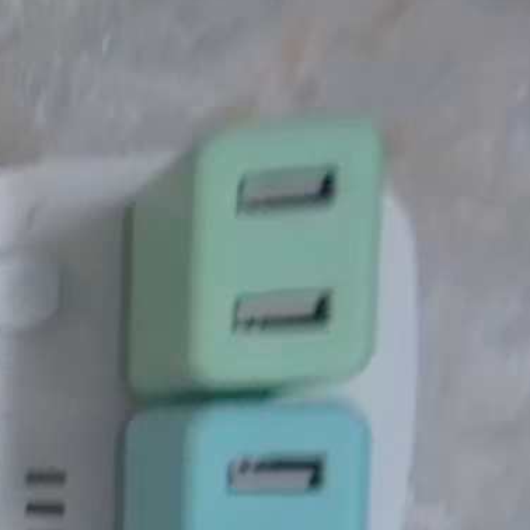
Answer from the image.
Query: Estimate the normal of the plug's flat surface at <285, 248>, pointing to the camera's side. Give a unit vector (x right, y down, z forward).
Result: x=0.33, y=-0.19, z=-0.92
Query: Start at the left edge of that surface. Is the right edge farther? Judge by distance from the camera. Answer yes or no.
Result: yes
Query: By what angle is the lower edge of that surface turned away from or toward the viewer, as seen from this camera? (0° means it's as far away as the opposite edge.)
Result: toward by 12°
